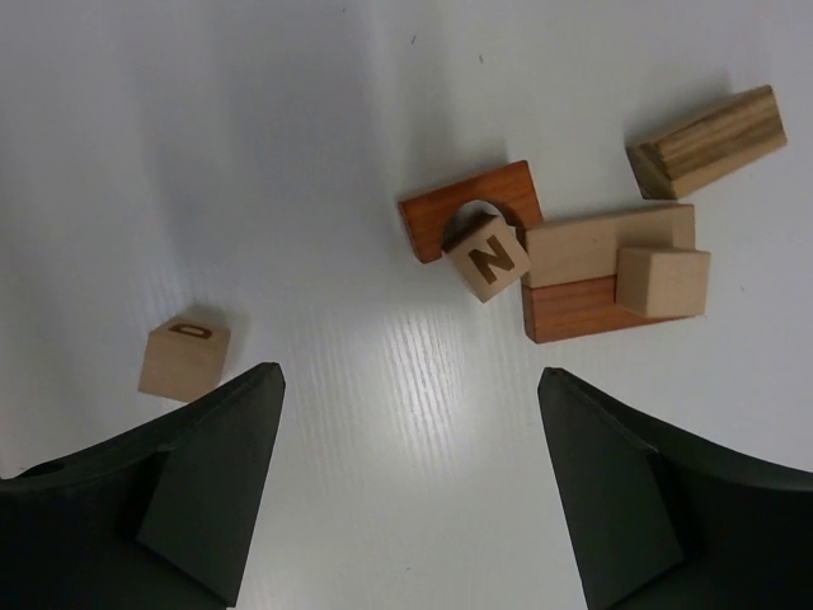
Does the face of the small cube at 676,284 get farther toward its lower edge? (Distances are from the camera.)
Yes.
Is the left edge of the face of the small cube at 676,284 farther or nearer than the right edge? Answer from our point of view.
Nearer.
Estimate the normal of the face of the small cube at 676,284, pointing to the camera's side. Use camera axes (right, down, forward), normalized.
[0.08, 0.19, -0.98]
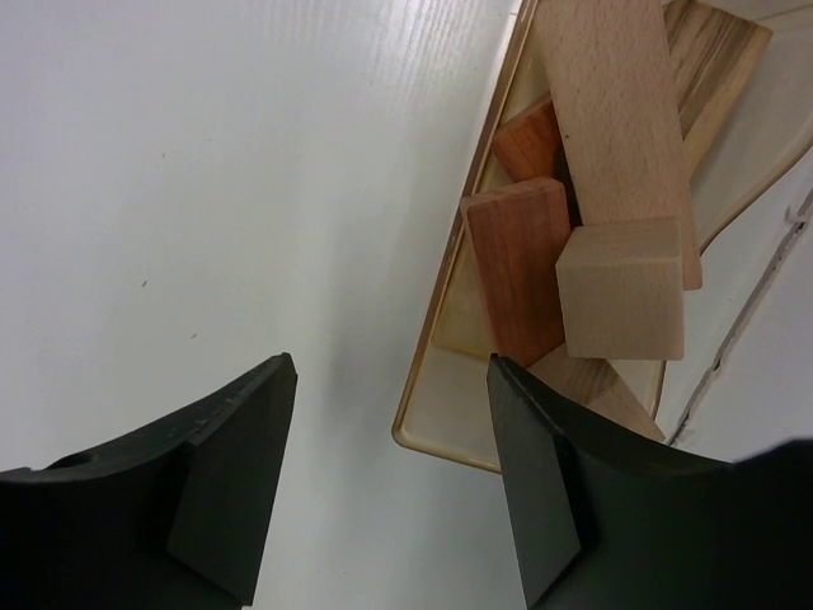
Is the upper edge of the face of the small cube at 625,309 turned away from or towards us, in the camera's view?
Towards.
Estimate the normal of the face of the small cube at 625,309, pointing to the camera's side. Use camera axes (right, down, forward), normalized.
[-0.46, 0.42, -0.78]
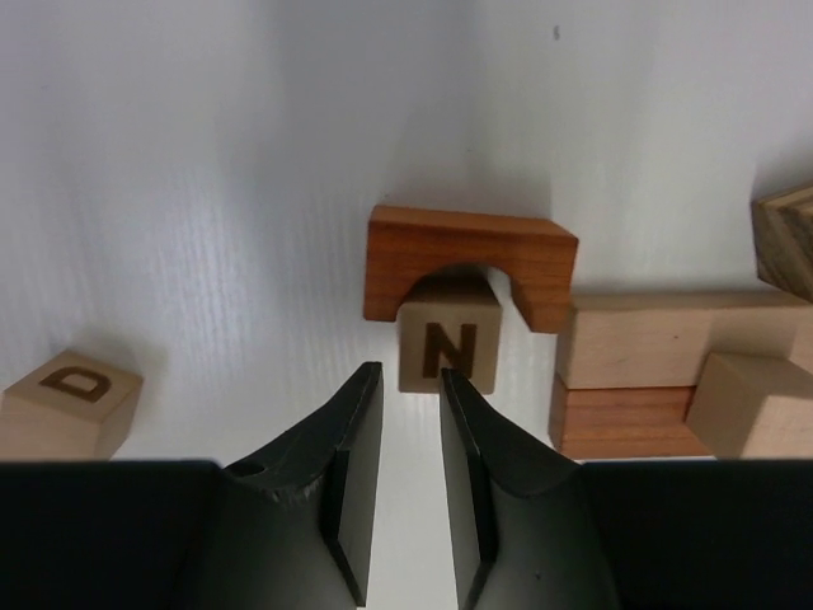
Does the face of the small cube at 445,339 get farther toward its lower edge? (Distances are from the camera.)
Yes.
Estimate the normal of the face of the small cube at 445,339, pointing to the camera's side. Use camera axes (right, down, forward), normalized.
[0.02, 0.30, -0.95]
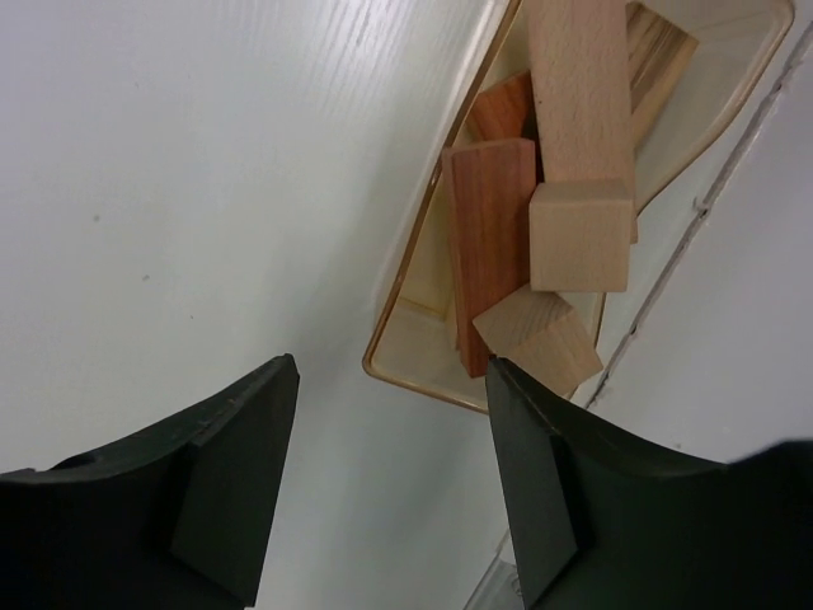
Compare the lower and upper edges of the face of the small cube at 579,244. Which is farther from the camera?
Lower.
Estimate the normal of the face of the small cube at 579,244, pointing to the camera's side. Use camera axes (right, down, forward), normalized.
[-0.32, 0.39, -0.86]
